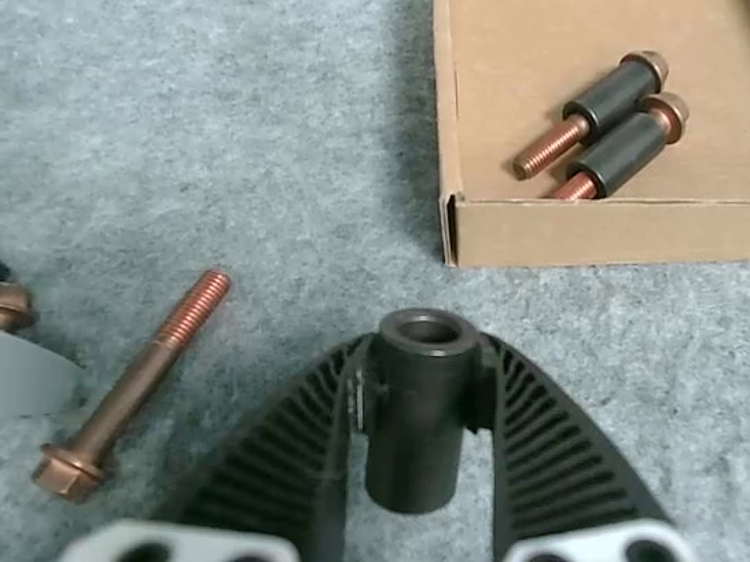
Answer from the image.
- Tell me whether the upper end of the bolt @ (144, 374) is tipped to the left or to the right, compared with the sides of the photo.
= Right.
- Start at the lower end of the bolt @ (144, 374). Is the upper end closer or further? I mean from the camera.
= Further.
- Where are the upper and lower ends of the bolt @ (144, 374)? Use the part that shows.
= (221, 271) and (56, 494)
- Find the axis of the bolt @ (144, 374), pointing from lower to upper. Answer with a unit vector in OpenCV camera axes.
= [0.42, -0.77, 0.48]
